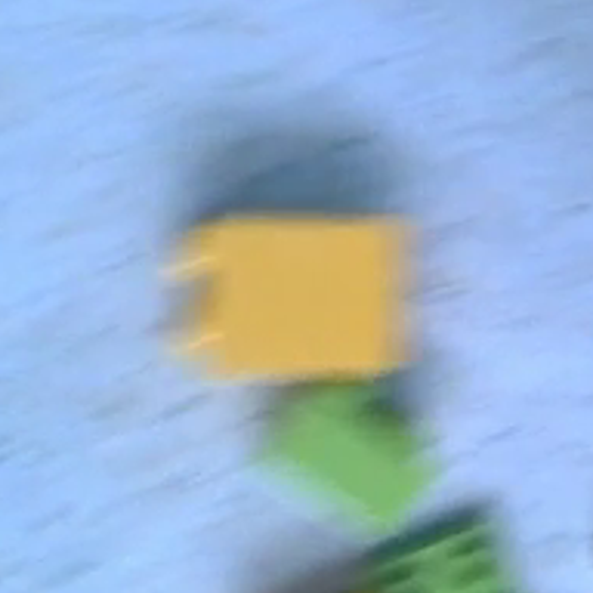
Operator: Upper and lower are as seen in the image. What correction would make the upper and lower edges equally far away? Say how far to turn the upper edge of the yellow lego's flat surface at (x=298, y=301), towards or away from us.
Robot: turn it away from us by 6°
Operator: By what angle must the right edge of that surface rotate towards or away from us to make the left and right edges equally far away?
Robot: turn it towards us by 4°
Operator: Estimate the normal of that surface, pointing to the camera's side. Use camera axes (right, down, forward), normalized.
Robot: x=0.06, y=0.10, z=-0.99
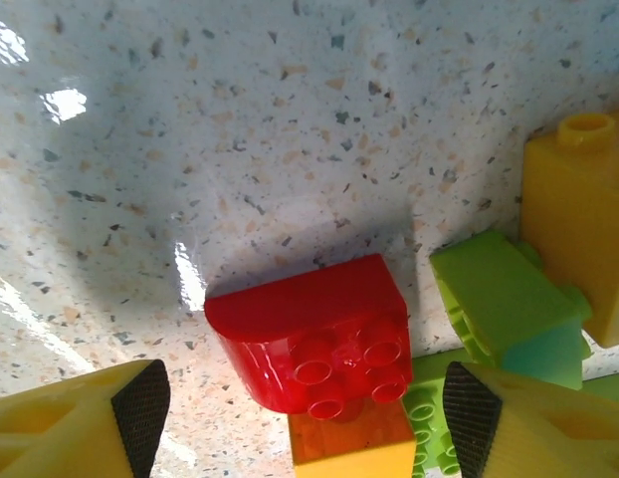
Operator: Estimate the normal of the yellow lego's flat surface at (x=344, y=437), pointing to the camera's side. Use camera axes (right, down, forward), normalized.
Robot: x=-0.01, y=-0.67, z=-0.74
